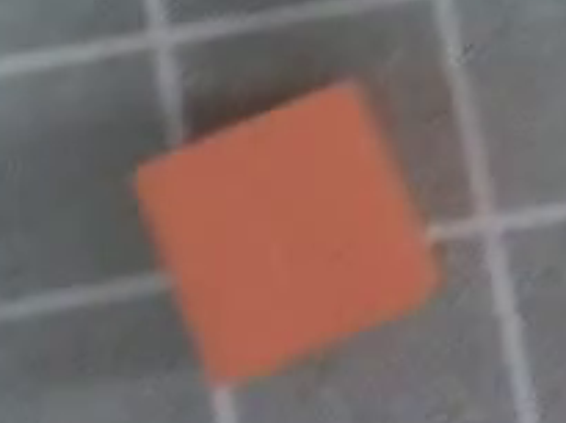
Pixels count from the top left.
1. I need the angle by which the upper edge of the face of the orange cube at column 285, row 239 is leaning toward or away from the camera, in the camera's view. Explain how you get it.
Normal (right, down, forward): x=-0.11, y=0.06, z=-0.99
Result: 4 deg toward the camera.
